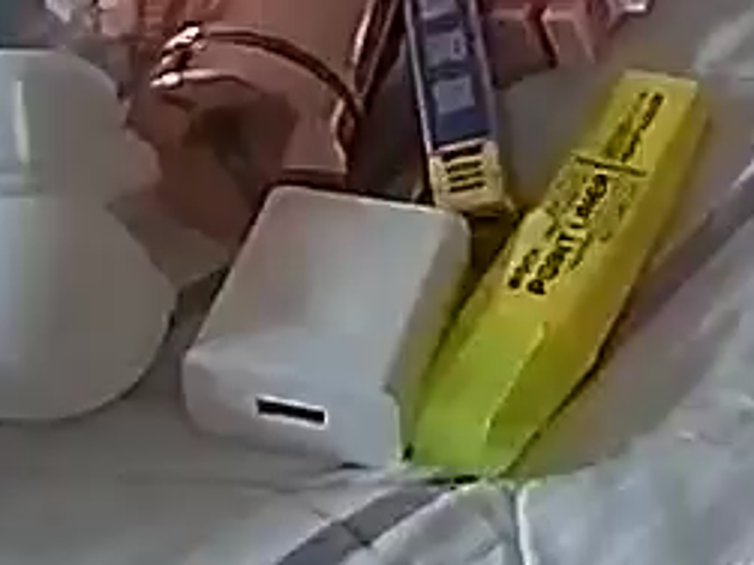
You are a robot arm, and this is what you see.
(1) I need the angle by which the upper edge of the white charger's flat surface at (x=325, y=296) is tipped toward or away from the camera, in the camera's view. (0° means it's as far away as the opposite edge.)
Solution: away from the camera by 44°
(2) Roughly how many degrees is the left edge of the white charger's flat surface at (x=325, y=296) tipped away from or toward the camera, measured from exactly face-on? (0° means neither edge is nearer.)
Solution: away from the camera by 7°
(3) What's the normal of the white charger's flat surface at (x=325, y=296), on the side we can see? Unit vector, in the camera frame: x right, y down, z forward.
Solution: (-0.08, -0.69, -0.72)
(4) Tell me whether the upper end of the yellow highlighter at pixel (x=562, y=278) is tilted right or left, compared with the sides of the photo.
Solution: right
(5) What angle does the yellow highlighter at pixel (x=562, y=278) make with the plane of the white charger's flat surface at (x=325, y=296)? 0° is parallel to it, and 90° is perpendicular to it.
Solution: 1°
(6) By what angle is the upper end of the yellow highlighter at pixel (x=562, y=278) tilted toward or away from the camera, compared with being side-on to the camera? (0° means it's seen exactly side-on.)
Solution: away from the camera by 39°
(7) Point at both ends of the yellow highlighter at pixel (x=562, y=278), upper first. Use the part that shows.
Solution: (x=682, y=73) and (x=435, y=478)
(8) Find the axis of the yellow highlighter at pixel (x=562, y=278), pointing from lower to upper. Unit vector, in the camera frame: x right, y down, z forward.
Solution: (0.46, -0.68, 0.57)
